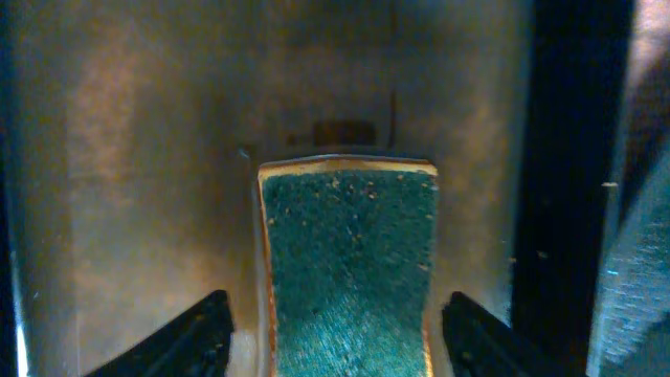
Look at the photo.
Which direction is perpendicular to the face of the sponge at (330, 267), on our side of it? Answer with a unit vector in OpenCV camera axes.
[0.04, 0.11, -0.99]
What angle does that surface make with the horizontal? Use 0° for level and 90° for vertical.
1°.
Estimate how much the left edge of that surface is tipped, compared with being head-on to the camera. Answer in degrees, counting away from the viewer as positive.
-2
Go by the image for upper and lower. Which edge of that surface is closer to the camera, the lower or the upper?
The upper edge.
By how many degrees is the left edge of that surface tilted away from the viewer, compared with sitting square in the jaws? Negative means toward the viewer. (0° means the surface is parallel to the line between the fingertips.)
-3
